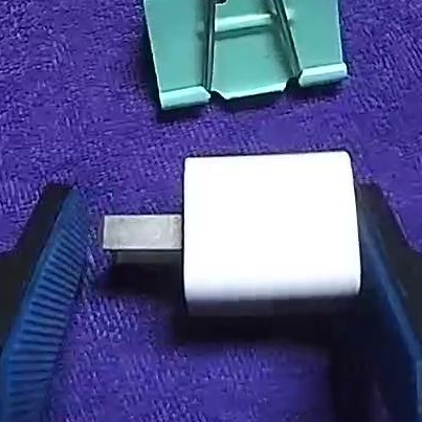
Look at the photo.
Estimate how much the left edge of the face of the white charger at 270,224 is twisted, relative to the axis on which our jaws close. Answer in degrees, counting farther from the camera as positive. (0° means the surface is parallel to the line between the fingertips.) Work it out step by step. Normal (right, down, forward): [-0.08, -0.35, -0.93]
Line between the fingertips: [1.00, 0.00, 0.01]
Result: 5
